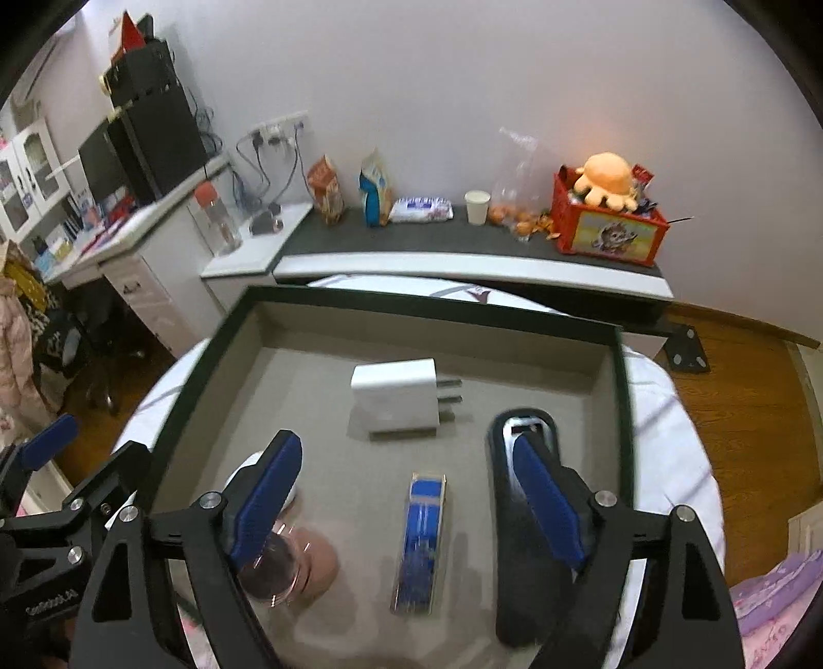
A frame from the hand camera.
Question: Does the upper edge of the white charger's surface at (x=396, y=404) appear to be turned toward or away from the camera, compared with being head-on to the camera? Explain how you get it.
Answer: Normal (right, down, forward): x=-0.04, y=0.36, z=-0.93
Result: toward the camera

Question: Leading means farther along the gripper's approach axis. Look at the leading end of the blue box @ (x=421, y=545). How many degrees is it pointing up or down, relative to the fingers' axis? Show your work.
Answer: Ends: upper (x=430, y=474); lower (x=410, y=615)
Axis, lower to upper (right, down, forward): x=0.13, y=-0.78, z=0.61
Fingers: x=-0.02, y=-0.20, z=0.98
Result: up by 41°

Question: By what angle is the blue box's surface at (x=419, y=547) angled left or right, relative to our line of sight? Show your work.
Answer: Normal (right, down, forward): x=-0.08, y=-0.62, z=-0.78
Result: left by 3°

